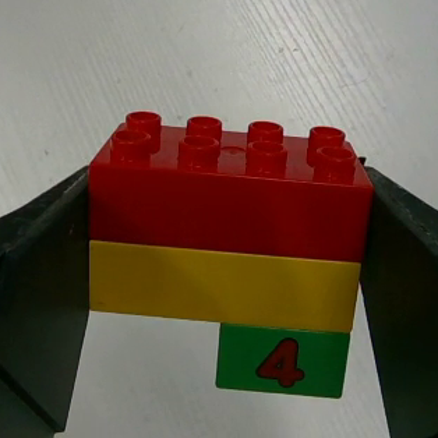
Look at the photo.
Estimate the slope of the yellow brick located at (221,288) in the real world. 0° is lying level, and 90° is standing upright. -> 3 degrees
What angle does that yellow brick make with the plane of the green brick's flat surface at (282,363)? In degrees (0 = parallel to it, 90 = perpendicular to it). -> 1 degree
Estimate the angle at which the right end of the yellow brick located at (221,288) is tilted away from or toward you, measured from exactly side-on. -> 4 degrees toward me
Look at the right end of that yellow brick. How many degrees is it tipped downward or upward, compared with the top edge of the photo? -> 6 degrees downward
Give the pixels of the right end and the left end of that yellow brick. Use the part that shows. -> (358,303) and (86,272)
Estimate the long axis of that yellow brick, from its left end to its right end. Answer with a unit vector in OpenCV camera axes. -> x=0.99, y=0.10, z=-0.07
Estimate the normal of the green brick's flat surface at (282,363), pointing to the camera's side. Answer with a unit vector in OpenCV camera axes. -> x=-0.09, y=0.42, z=-0.90
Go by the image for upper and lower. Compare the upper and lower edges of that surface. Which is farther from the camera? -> The lower edge
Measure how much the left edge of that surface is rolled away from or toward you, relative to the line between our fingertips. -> 3 degrees away from me
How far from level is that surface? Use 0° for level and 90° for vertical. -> 28 degrees
